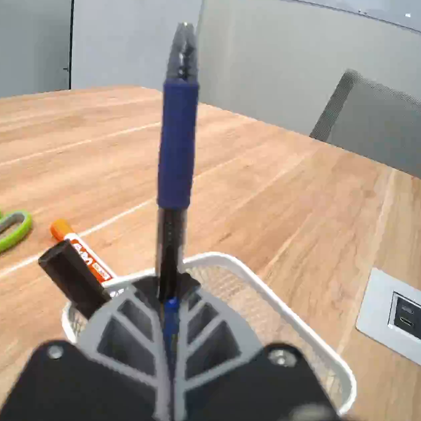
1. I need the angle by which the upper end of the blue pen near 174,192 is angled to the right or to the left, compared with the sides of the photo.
4° to the right.
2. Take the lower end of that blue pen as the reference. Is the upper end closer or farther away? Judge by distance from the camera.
Closer.
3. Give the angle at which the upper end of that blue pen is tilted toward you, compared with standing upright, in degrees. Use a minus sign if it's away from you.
-11
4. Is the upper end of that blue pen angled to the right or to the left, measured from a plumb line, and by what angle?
7° to the left.
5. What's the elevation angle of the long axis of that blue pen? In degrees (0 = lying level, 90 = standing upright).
76°.
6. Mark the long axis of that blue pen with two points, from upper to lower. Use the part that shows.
184,22 and 163,359
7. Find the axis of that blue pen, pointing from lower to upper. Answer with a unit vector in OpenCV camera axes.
[0.10, -0.93, -0.34]
